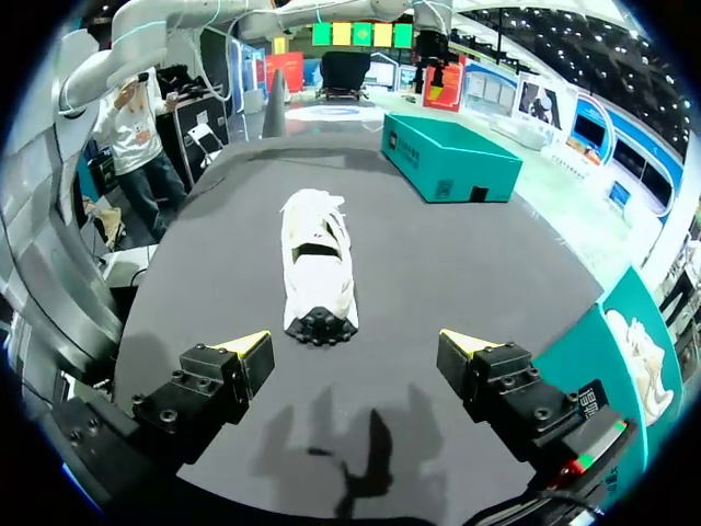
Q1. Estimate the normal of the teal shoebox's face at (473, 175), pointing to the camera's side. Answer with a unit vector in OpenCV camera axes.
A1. x=0.20, y=0.71, z=-0.67

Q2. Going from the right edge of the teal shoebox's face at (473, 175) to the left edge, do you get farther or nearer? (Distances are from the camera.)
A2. nearer

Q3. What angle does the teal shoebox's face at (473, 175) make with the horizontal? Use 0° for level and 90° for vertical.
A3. 89°

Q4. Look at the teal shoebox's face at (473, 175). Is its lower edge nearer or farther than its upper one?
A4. farther

